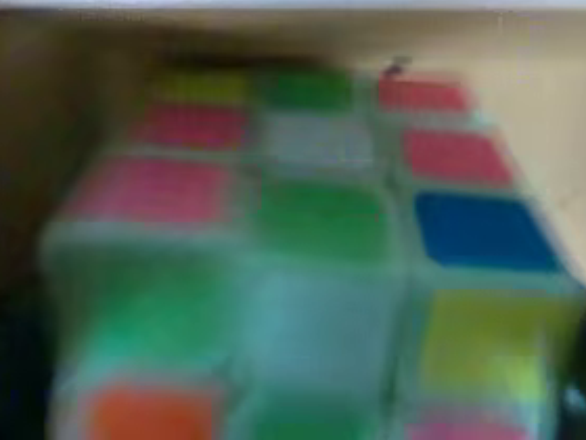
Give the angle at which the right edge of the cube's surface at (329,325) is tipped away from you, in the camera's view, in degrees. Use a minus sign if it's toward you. 5
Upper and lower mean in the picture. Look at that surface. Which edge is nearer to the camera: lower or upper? Upper
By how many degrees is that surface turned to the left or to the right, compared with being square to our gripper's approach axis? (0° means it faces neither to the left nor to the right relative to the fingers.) 0 deg
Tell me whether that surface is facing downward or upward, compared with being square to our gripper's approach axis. Up
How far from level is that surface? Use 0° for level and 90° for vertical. 13 deg
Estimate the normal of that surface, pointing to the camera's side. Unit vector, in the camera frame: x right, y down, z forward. [0.03, 0.23, -0.97]
